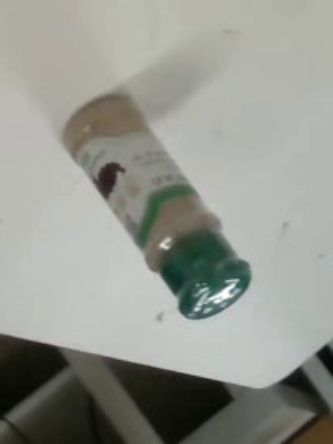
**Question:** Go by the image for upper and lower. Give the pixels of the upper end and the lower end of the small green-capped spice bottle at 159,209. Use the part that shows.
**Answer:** 87,104 and 227,307

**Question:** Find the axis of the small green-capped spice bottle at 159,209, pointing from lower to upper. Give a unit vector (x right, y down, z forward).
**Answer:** x=-0.49, y=-0.75, z=0.45

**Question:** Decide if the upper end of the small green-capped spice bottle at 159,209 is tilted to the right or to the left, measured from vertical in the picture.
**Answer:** To the left

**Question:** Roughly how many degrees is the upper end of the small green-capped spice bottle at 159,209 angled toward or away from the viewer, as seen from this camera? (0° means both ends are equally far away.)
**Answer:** 28° away from the viewer

